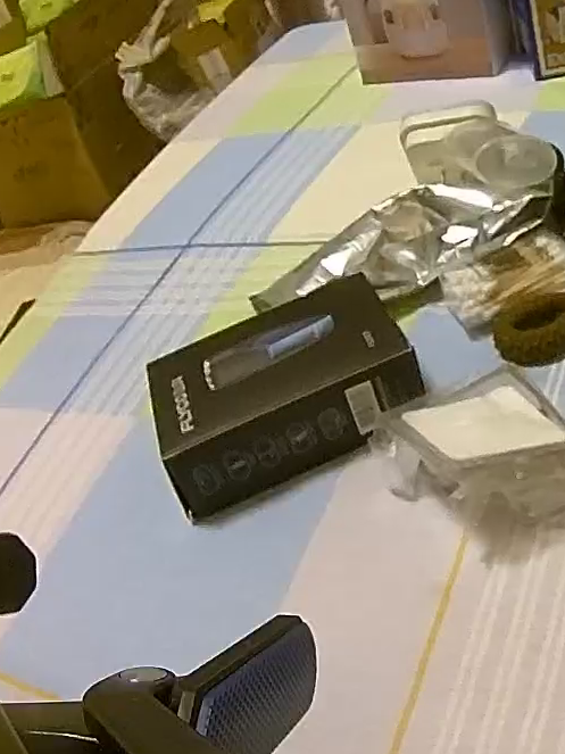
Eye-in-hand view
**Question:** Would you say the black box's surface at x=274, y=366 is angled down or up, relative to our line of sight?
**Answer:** up

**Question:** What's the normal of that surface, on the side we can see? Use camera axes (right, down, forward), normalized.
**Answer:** [-0.33, -0.73, -0.59]

